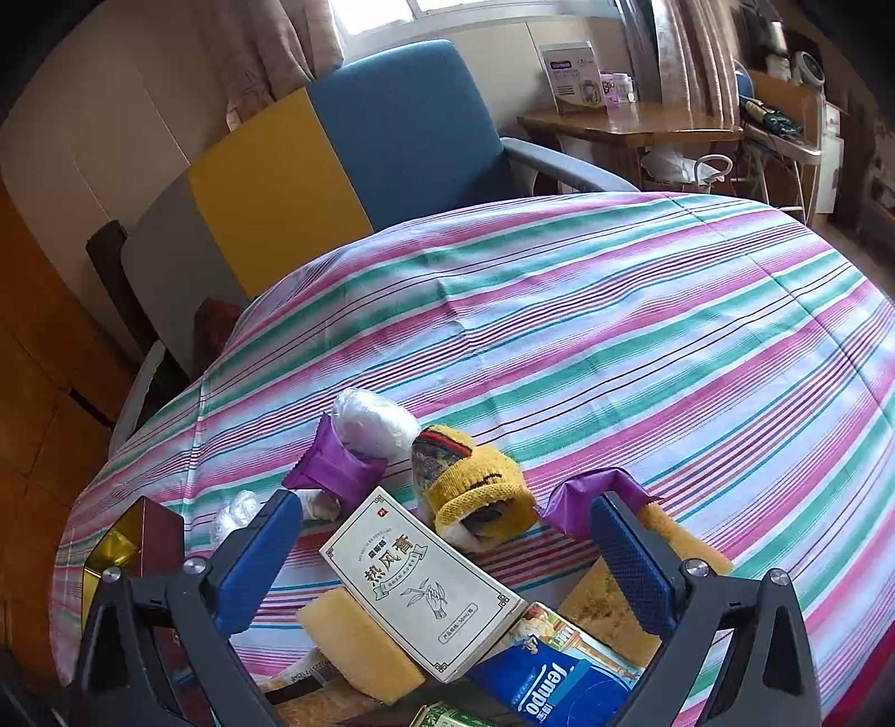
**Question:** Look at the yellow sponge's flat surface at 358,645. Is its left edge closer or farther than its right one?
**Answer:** farther

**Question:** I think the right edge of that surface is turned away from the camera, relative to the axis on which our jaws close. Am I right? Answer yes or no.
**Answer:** no

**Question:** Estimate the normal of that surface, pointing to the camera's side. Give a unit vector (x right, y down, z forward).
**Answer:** x=-0.27, y=-0.67, z=-0.69

